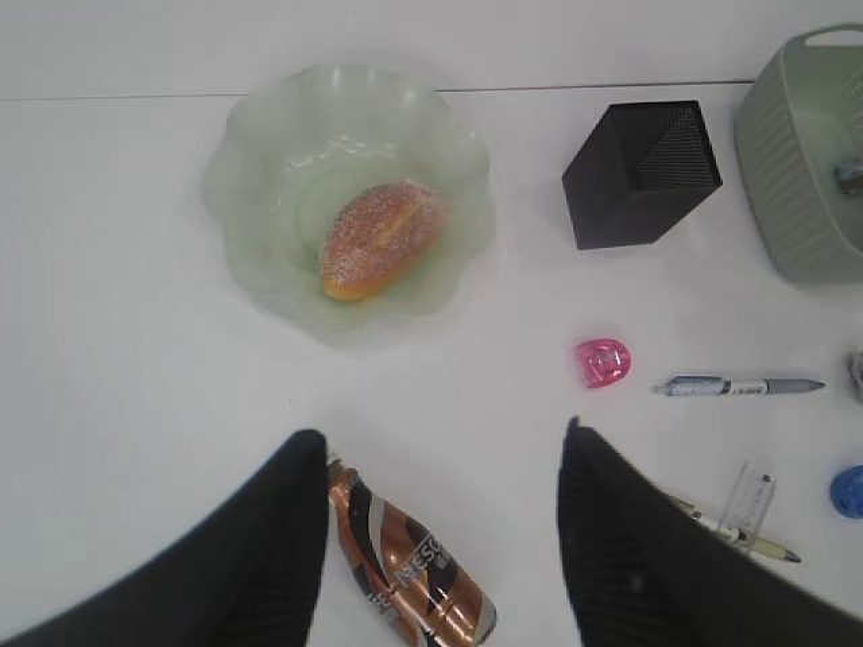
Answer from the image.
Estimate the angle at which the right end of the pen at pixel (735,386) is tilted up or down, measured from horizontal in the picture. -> 0 deg
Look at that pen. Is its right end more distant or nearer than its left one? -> More distant
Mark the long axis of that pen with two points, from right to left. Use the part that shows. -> (824,386) and (654,386)
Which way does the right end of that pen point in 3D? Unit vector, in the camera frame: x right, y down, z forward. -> [0.99, 0.01, 0.15]
